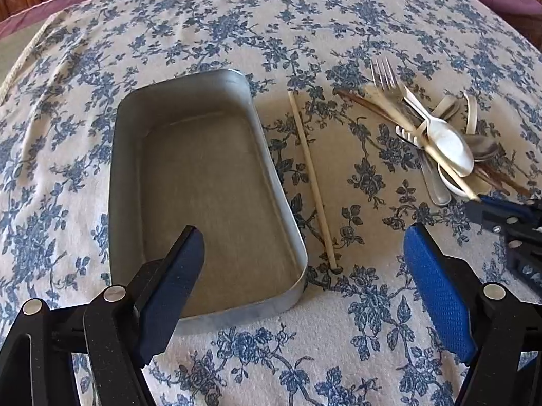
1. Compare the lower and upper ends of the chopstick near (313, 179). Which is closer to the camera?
The lower end.
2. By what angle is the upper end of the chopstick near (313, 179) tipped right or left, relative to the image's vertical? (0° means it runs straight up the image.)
Left by 14 degrees.
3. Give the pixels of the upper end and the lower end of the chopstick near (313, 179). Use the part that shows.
(291, 90) and (334, 269)
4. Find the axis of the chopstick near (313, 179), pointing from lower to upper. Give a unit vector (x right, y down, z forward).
(-0.12, -0.86, 0.50)
